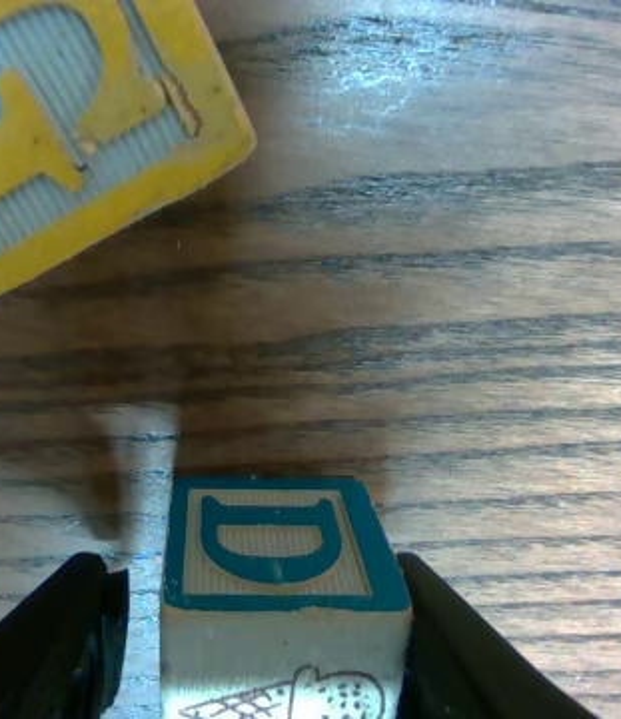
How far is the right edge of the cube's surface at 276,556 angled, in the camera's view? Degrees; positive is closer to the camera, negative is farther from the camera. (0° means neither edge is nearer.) -3
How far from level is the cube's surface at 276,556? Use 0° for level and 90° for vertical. 87 deg
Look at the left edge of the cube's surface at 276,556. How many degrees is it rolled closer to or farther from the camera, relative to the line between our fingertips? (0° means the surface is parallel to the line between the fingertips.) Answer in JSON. {"direction": "farther", "degrees": 1}
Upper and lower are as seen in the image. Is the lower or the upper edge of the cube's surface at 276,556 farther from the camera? Upper
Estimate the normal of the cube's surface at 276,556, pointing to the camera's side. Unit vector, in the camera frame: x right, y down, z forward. x=0.05, y=-0.92, z=-0.40
